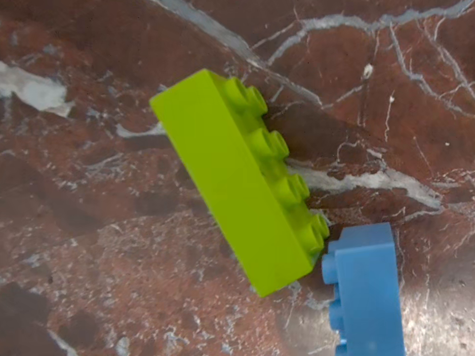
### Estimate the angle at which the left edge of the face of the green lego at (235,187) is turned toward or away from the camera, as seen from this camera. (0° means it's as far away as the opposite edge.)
22° away

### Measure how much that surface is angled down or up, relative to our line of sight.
7° down

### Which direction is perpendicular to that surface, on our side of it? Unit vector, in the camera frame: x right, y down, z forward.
x=-0.36, y=0.09, z=-0.93

